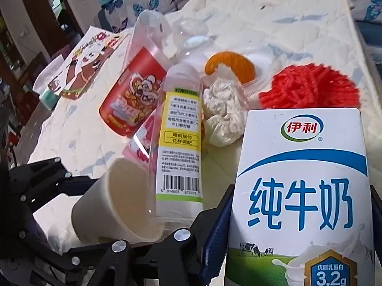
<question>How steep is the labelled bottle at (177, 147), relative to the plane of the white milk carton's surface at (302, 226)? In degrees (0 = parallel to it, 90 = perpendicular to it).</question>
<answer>4°</answer>
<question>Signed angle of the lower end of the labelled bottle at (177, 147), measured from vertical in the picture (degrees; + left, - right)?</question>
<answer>2</answer>
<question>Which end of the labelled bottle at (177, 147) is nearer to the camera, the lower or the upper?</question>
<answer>lower</answer>
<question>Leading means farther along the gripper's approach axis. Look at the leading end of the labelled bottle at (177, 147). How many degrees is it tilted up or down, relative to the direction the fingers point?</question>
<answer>up by 46°</answer>
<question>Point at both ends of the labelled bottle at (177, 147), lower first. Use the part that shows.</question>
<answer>(179, 232) and (186, 62)</answer>
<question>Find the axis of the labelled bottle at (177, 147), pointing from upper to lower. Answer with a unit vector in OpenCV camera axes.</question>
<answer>x=-0.02, y=0.88, z=-0.48</answer>
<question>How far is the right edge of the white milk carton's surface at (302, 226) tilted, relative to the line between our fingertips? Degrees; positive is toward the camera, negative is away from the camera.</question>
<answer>5</answer>
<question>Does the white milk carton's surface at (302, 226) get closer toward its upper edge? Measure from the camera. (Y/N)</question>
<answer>N</answer>
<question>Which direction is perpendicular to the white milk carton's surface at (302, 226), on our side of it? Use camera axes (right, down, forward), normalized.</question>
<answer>x=-0.46, y=-0.50, z=-0.73</answer>
